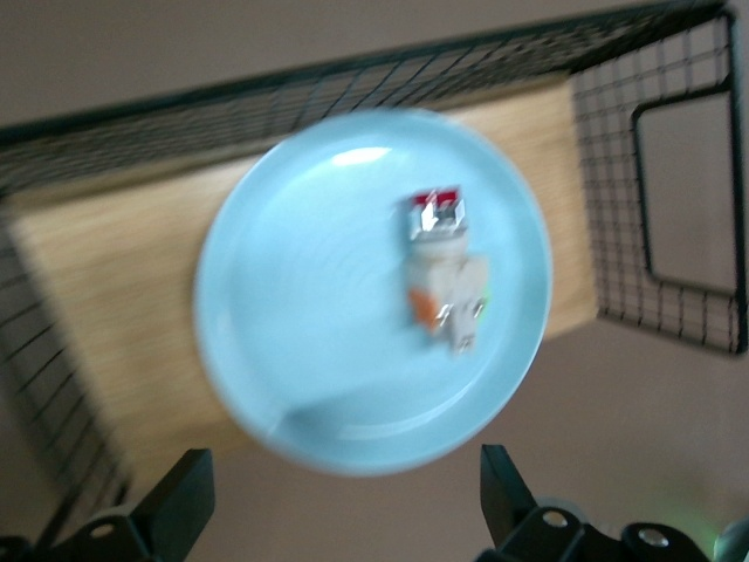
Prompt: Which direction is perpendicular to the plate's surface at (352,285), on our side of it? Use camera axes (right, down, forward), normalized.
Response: (0.27, 0.16, -0.95)

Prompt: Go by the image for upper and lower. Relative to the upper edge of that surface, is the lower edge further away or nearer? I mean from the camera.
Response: further away

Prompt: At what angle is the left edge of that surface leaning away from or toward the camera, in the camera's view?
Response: 13 degrees toward

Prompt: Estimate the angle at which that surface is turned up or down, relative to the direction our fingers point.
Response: 6 degrees down

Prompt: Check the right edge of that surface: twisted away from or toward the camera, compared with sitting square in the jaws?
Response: away

